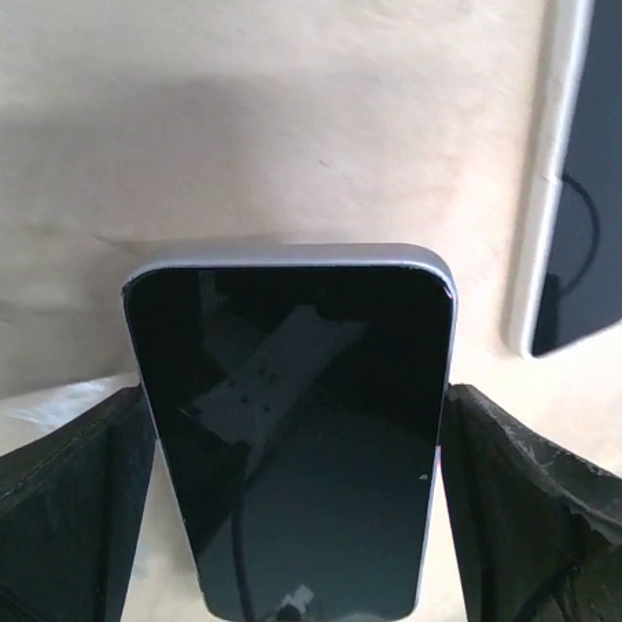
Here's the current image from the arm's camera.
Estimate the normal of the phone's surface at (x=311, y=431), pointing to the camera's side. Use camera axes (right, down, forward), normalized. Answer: [0.01, 0.56, -0.83]
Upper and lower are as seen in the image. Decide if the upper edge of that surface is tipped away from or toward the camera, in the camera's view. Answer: Toward.
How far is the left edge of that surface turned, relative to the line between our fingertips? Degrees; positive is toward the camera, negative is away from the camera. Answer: 2
